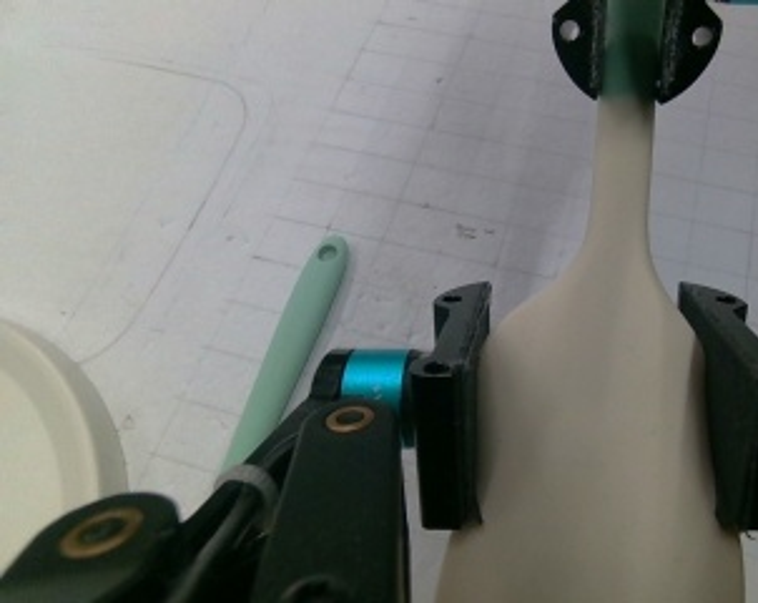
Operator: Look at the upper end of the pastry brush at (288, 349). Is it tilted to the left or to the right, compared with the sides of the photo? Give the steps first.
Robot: Ends: upper (338, 237); lower (234, 474)
Result: right
